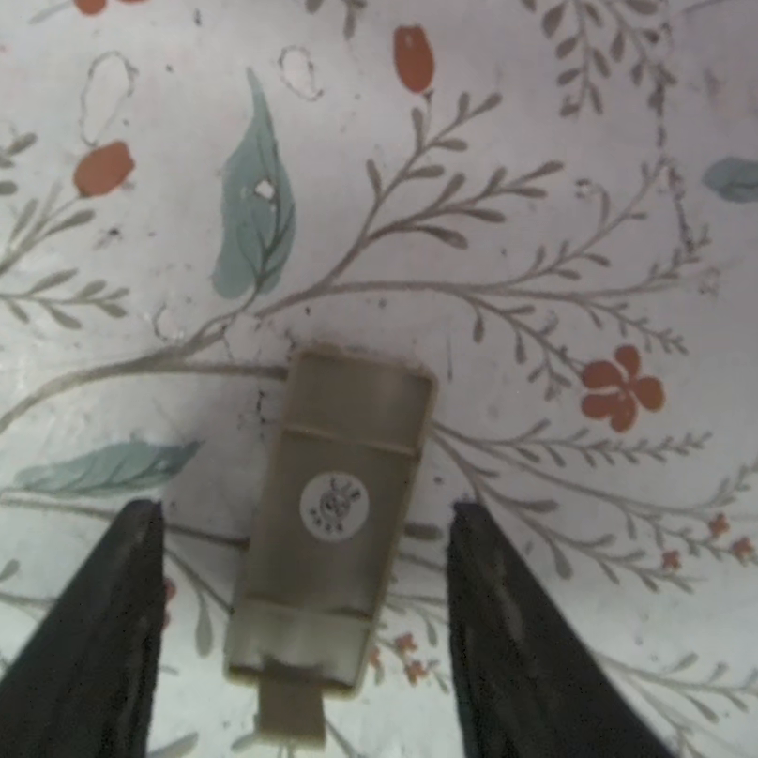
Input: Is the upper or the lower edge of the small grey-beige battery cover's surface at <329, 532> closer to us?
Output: upper
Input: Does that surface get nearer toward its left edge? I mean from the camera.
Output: yes
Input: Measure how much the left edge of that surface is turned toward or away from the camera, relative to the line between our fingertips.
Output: toward by 4 deg
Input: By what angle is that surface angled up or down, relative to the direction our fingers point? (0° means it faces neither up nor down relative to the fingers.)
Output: up by 18 deg
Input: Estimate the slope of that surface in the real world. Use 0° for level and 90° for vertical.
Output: 1 deg
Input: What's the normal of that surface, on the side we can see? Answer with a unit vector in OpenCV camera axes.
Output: [0.19, 0.42, -0.89]
